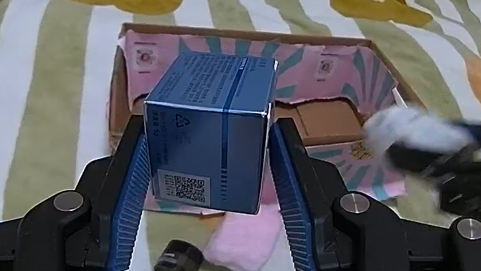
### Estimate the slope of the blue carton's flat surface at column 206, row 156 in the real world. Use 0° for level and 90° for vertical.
78 degrees

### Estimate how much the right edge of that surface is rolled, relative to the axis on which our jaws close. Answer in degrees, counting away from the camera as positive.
-11

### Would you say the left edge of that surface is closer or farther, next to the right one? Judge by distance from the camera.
farther

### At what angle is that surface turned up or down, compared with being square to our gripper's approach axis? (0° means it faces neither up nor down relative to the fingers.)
2 degrees down

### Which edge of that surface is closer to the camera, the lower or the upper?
upper

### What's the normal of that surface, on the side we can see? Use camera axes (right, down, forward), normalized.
x=-0.12, y=0.53, z=-0.84

